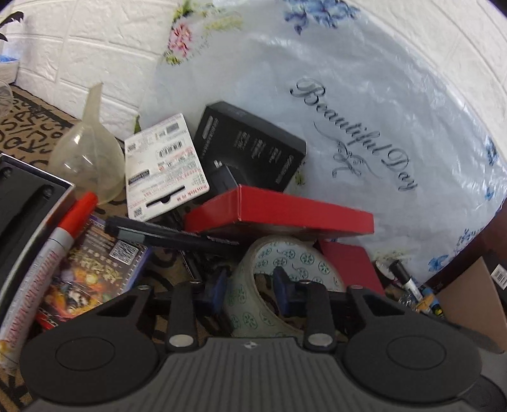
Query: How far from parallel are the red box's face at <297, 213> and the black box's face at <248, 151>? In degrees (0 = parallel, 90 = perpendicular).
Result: 55 degrees
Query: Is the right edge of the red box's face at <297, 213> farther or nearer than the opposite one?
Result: farther
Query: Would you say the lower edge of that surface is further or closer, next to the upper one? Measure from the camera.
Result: closer
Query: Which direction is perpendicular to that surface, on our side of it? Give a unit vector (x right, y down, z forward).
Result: [0.50, -0.15, -0.85]
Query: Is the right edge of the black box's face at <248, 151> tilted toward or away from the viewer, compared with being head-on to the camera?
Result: toward the viewer
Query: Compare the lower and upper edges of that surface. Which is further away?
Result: the lower edge
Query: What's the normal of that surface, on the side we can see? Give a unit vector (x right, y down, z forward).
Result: [-0.15, 0.50, -0.85]
